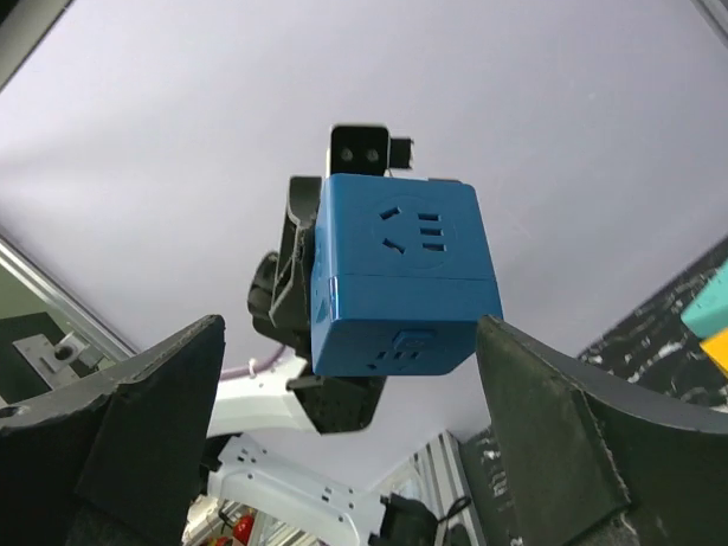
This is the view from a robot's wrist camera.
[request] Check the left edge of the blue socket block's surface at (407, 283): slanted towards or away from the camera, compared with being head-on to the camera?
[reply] Towards
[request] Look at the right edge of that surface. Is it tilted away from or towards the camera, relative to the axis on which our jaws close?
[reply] Away
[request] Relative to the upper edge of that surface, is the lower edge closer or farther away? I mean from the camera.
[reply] Closer
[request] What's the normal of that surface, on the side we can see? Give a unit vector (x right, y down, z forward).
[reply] (0.19, -0.42, -0.89)
